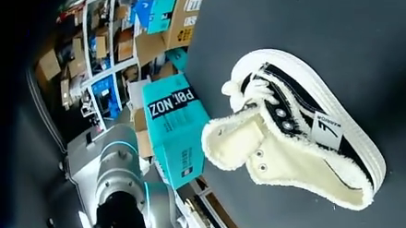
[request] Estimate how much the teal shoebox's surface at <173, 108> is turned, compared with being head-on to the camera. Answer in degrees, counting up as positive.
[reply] 42
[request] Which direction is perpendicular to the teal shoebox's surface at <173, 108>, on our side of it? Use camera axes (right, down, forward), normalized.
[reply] (0.12, -0.64, -0.76)
